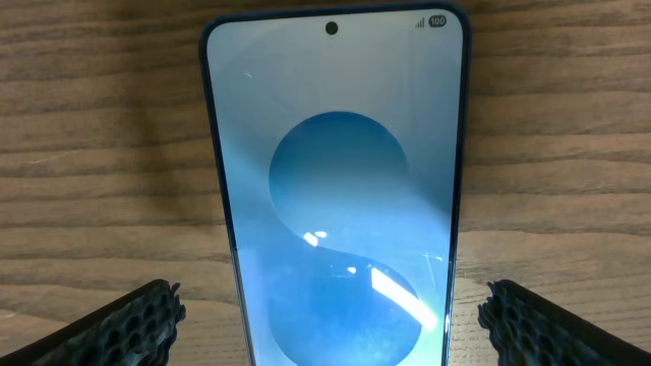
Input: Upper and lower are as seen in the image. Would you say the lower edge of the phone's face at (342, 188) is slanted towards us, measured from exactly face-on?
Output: No
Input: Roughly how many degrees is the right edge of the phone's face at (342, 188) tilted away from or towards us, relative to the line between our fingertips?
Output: 1° towards
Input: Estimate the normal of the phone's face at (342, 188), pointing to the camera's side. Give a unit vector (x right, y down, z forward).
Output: x=-0.03, y=0.31, z=-0.95
